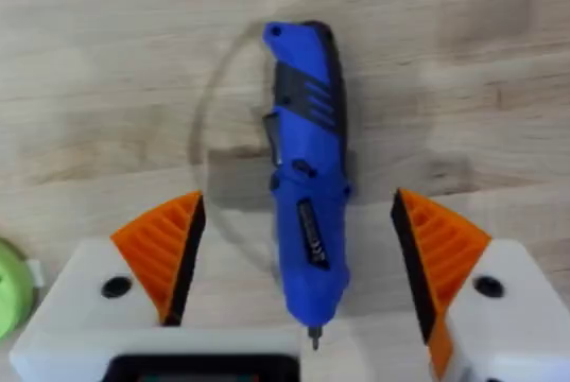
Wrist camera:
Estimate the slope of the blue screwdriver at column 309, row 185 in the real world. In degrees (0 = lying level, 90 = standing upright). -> 4 deg
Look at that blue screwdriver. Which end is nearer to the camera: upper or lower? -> the upper end
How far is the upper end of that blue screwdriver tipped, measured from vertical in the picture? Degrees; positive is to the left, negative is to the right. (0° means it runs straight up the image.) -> 1
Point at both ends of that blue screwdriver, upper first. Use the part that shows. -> column 307, row 20 and column 312, row 349
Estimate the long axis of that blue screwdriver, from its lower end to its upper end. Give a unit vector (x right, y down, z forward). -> [-0.02, -0.99, -0.14]
